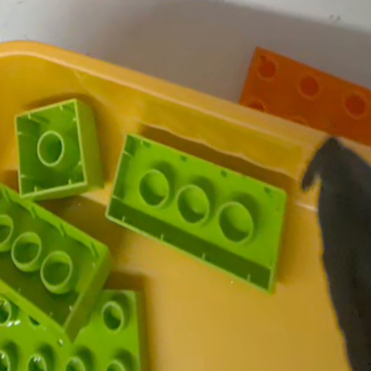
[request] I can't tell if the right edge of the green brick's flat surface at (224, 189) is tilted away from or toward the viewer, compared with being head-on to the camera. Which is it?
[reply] Toward the viewer
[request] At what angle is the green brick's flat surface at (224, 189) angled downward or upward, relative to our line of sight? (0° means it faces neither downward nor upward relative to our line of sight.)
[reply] Upward by 3°
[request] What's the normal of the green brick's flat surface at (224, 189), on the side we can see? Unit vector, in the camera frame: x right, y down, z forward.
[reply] (-0.25, -0.06, -0.97)
